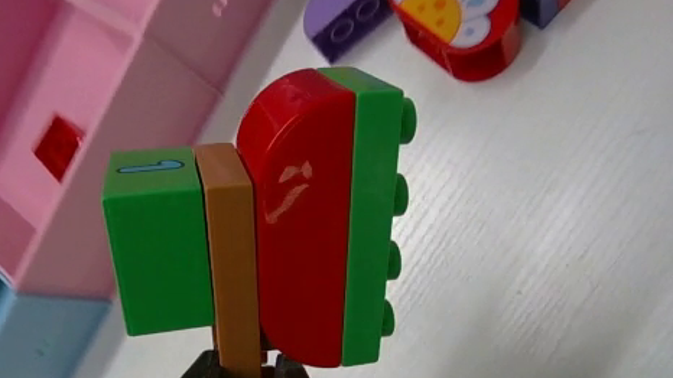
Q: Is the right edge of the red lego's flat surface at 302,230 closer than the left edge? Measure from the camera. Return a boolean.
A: False
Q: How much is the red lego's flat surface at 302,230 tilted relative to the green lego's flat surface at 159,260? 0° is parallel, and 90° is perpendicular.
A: 2°.
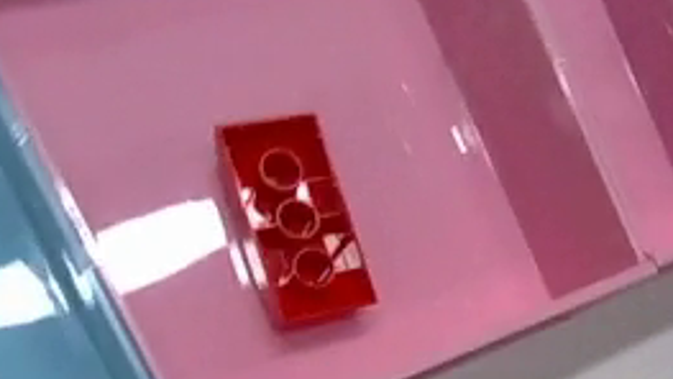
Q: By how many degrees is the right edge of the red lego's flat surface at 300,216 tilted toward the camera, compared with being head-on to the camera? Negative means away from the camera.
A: -5
